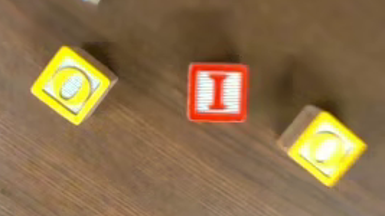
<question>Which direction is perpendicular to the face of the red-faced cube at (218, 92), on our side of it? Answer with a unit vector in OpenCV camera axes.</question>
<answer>[-0.03, 0.20, -0.98]</answer>
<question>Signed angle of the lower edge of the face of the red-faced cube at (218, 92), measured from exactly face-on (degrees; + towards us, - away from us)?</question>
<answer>-10</answer>
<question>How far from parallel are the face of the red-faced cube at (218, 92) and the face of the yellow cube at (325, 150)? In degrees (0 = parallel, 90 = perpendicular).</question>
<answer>6 deg</answer>
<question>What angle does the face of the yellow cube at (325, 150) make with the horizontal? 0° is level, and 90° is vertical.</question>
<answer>2 deg</answer>
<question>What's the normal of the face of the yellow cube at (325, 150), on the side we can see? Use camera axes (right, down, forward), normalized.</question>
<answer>[-0.02, 0.10, -0.99]</answer>
